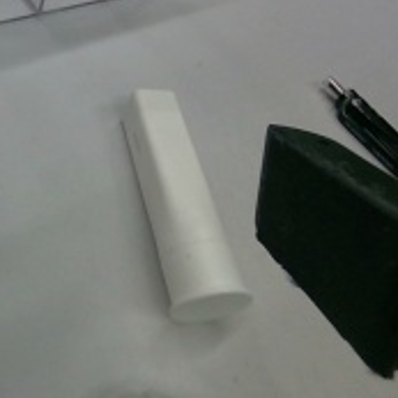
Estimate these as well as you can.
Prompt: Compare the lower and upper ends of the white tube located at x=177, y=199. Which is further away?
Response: the upper end

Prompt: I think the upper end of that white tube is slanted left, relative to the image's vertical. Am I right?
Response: yes

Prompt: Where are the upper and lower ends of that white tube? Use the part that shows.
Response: x=140, y=89 and x=217, y=319

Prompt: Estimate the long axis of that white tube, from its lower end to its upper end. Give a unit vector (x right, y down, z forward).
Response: (-0.28, -0.83, 0.48)

